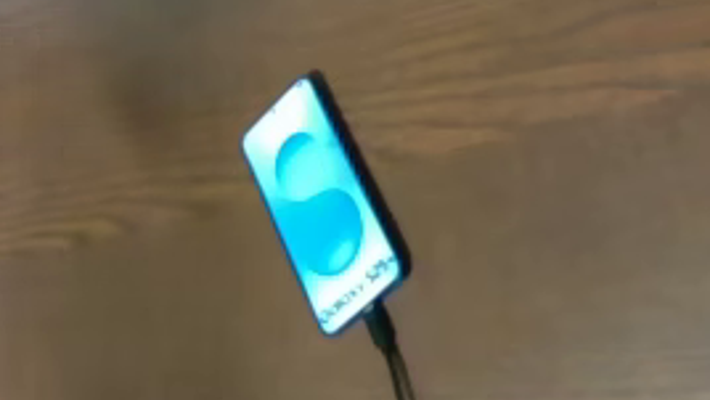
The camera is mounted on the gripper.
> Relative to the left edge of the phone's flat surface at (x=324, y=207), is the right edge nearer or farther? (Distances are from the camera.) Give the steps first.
Normal (right, down, forward): [-0.69, -0.06, -0.72]
Result: Nearer
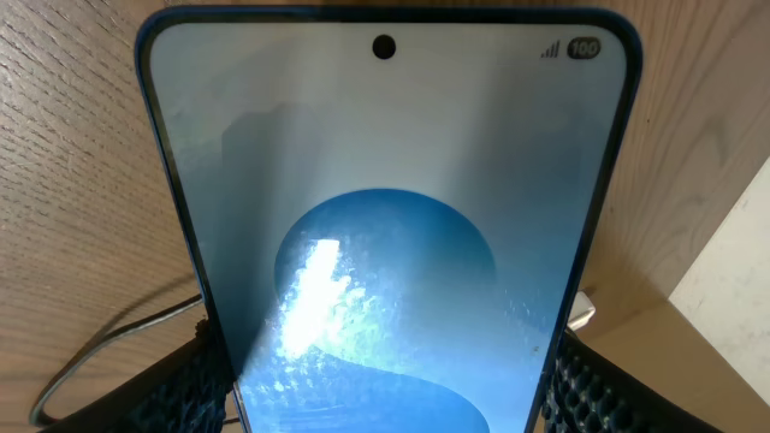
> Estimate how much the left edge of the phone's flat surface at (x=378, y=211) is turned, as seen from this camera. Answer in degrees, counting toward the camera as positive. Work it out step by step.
Normal (right, down, forward): [-0.03, 0.45, -0.89]
Result: -3
